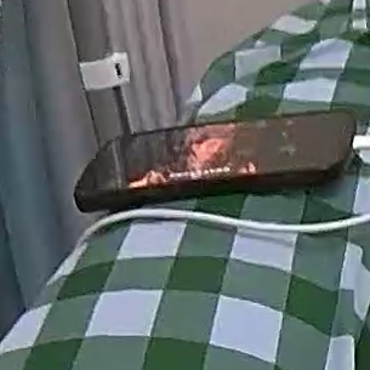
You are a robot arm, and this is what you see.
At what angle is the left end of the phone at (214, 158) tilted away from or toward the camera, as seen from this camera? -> 15 deg away from the camera
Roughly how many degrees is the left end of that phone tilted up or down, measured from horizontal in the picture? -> 7 deg down
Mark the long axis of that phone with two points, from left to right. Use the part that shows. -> (73, 179) and (356, 145)
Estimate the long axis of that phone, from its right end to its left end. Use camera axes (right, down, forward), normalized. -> [-0.96, 0.08, 0.28]
